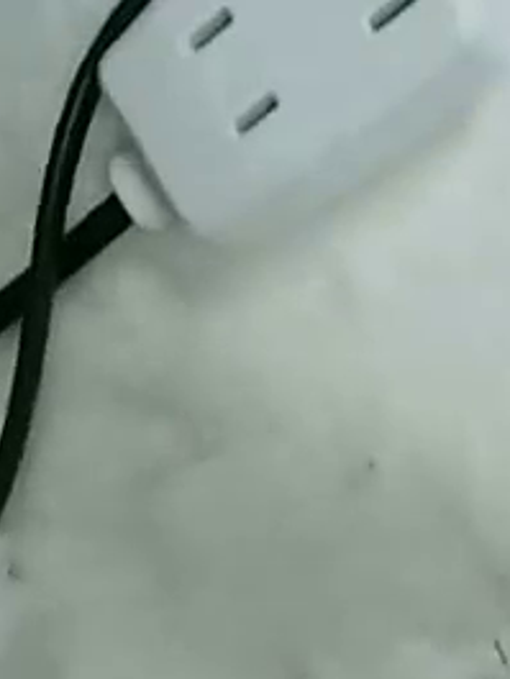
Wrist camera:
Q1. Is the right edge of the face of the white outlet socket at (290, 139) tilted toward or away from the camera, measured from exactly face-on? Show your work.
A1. Normal (right, down, forward): (-0.36, 0.07, -0.93)
Result: Toward the camera

